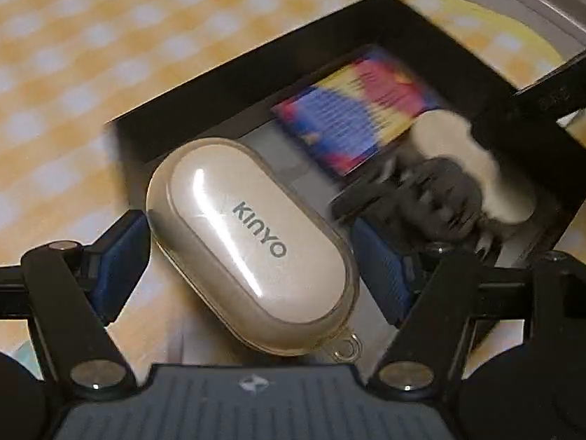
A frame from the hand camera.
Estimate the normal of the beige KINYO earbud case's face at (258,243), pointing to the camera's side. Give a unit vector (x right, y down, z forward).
[0.14, -0.35, -0.92]
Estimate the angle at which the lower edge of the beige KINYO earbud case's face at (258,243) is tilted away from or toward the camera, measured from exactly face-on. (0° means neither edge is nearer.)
Toward by 18°
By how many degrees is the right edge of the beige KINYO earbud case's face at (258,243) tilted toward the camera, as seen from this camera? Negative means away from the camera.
-5
